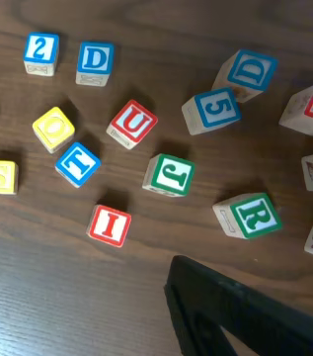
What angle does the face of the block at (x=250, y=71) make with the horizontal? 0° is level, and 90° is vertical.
0 deg
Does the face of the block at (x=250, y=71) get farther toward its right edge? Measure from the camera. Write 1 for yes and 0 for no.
1
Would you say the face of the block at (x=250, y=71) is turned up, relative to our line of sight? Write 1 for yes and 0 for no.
1
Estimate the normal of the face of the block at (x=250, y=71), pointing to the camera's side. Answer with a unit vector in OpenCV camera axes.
[0.26, -0.10, -0.96]
